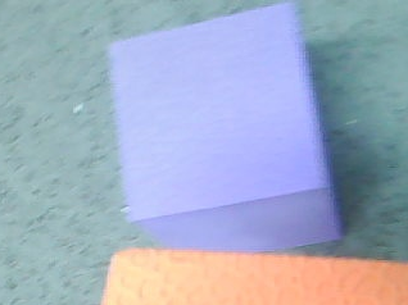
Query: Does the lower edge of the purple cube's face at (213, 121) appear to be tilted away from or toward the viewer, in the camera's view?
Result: Toward the viewer
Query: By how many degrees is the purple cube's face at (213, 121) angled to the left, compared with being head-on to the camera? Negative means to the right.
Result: 19
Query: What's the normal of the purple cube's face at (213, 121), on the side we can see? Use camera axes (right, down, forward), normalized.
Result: [-0.31, -0.37, -0.87]
